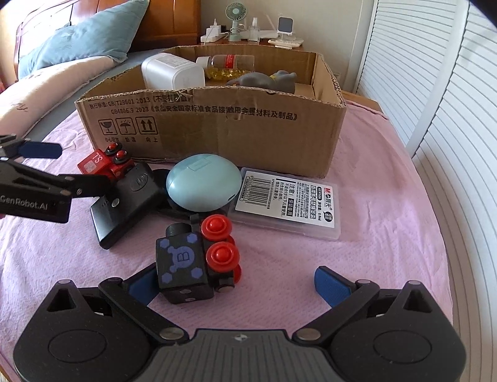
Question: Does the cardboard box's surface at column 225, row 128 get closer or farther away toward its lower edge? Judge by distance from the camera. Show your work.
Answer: Normal (right, down, forward): [-0.17, 0.70, -0.69]
Result: Farther away.

